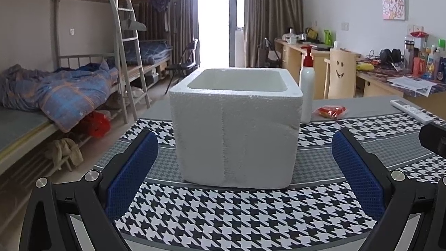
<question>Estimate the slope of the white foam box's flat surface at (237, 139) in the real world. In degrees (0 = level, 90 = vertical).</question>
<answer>89 degrees.</answer>
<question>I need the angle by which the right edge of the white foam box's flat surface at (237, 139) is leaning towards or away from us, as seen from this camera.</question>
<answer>5 degrees towards.</answer>
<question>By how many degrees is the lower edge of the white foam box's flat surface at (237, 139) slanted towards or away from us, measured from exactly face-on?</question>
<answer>31 degrees away.</answer>
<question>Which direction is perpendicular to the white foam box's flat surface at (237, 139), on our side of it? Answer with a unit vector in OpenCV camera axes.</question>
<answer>[-0.14, 0.46, -0.88]</answer>
